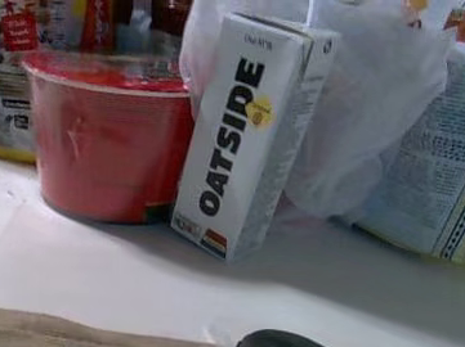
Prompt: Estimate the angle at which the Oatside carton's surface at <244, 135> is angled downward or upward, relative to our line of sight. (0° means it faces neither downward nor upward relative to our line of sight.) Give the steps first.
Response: Normal (right, down, forward): (-0.53, 0.20, -0.82)
Result: 10° down

